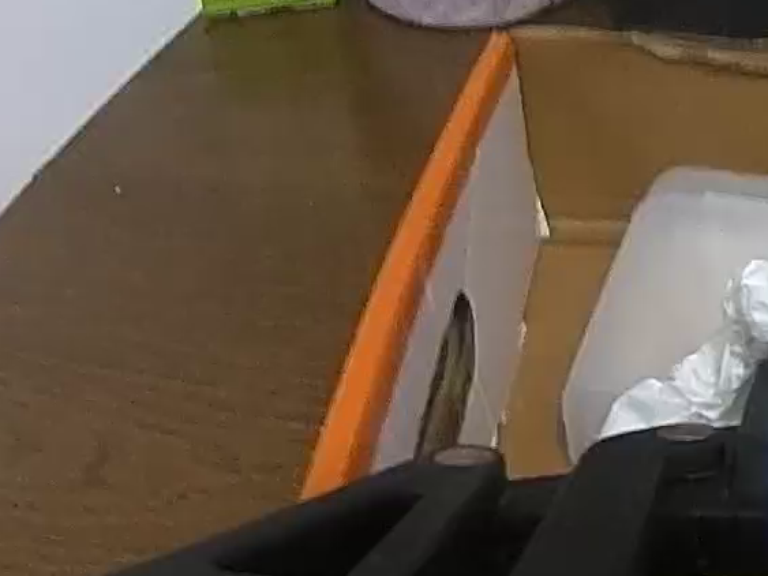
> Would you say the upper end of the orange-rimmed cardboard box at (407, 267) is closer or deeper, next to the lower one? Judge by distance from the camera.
Deeper.
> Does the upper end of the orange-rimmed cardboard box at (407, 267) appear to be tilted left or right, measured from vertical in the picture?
Right.
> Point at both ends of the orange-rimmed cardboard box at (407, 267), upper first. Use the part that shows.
(507, 35) and (321, 503)
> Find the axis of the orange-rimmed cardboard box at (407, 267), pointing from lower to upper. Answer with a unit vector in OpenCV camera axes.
x=0.27, y=-0.63, z=0.73
